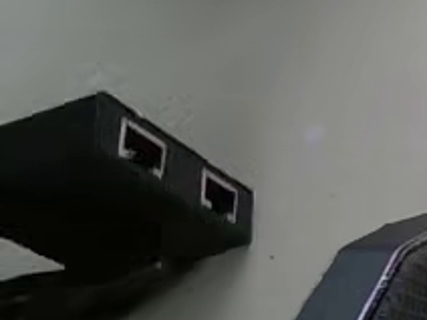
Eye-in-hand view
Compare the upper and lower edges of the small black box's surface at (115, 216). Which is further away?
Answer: lower
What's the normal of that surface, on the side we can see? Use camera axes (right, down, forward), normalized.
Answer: x=-0.02, y=0.76, z=-0.65
